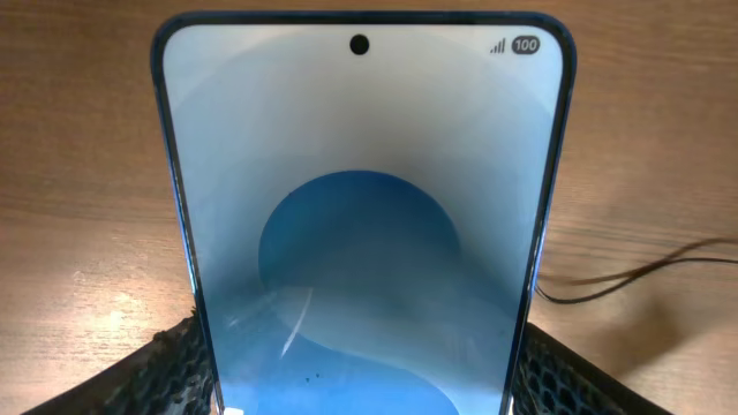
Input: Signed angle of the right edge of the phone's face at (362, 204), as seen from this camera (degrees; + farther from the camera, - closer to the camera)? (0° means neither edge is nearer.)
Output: -2
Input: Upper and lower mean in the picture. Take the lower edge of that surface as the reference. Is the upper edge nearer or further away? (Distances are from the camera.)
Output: nearer
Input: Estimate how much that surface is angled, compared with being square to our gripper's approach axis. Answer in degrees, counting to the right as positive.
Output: -1
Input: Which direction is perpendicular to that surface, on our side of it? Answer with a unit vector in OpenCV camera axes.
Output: (-0.02, 0.33, -0.95)
